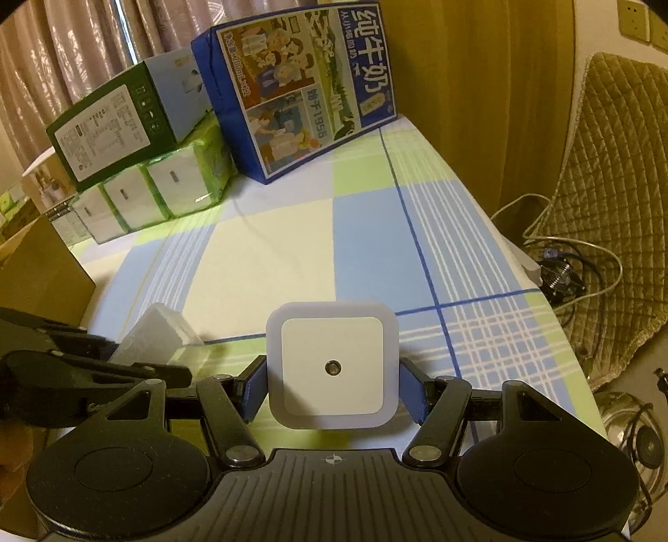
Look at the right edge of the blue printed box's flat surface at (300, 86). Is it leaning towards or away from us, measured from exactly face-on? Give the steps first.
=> Normal (right, down, forward): x=0.64, y=0.44, z=-0.63
Result: away
